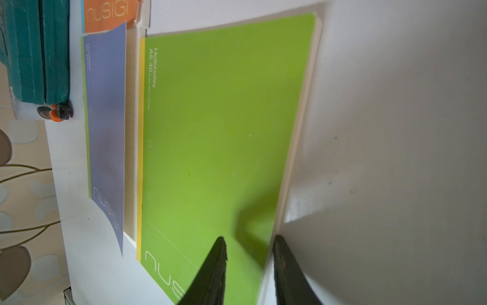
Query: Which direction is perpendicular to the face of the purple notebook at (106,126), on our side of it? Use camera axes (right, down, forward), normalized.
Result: [-0.56, 0.10, -0.82]
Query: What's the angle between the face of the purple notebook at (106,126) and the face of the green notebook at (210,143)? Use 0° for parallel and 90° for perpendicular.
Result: 3 degrees
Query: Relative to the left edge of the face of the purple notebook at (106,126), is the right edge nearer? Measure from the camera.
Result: Yes
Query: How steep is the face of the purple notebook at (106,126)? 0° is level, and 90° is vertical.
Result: 2 degrees
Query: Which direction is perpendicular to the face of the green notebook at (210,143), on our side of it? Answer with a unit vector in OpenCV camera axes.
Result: [-0.53, 0.12, -0.84]
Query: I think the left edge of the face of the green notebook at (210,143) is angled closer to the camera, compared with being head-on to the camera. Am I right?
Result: No
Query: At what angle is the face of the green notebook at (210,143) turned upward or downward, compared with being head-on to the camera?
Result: Down by 7 degrees
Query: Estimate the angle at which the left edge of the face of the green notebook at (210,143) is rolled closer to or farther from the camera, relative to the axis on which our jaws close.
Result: Farther by 31 degrees
